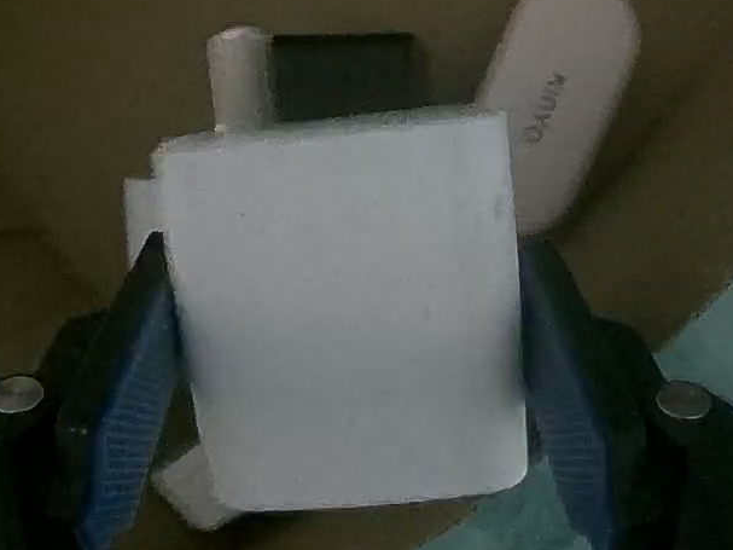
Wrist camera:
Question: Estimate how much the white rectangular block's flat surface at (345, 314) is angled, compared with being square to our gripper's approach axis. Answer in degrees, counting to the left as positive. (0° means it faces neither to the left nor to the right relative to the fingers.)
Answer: 4

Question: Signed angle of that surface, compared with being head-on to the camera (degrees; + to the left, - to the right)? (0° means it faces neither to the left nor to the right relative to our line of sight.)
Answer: 4

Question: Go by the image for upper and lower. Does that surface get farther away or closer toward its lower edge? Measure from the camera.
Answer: farther away

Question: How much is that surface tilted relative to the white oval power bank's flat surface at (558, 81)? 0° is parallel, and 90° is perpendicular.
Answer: 10 degrees

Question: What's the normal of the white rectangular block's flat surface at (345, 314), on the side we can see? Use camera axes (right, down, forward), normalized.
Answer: [-0.04, 0.24, -0.97]

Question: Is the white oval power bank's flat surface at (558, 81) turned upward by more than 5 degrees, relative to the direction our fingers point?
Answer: yes

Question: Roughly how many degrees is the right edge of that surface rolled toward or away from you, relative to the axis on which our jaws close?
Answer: toward me by 13 degrees

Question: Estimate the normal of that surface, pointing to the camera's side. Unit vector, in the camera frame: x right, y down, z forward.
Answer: [-0.20, 0.19, -0.96]

